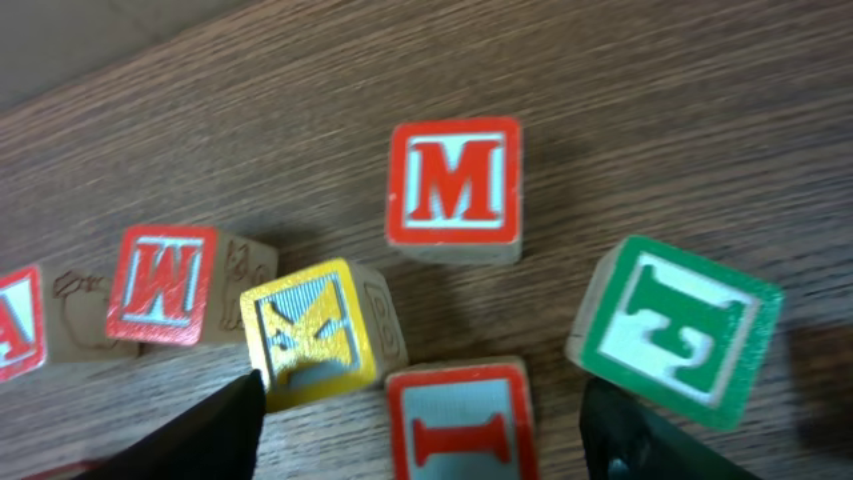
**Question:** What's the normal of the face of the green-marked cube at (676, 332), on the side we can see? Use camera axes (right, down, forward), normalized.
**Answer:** (-0.24, -0.23, -0.94)

